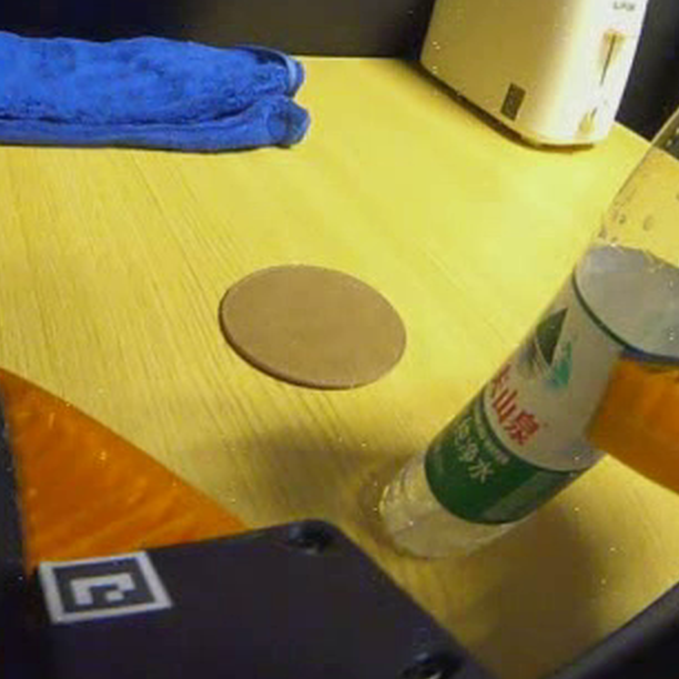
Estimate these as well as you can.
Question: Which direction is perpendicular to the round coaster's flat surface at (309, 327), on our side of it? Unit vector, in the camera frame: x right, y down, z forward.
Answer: [0.36, -0.68, -0.63]

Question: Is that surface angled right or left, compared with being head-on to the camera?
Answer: right

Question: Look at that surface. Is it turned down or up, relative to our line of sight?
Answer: up

